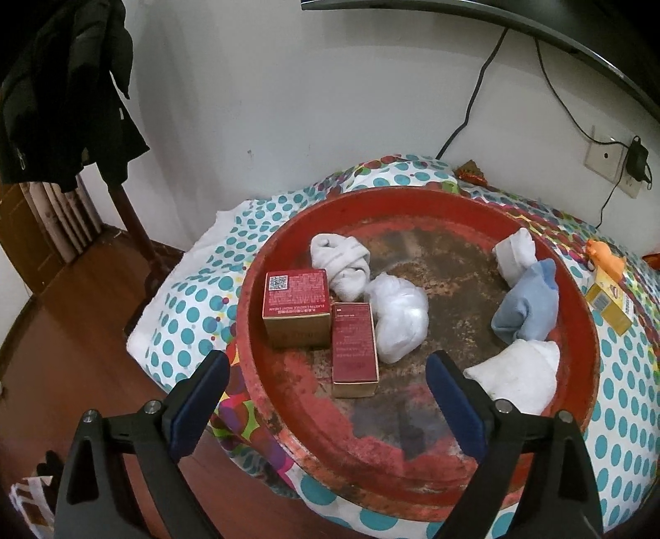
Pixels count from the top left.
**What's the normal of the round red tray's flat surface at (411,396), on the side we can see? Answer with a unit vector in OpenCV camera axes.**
x=-0.03, y=-0.71, z=-0.70

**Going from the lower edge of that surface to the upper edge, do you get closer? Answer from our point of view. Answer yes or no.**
No

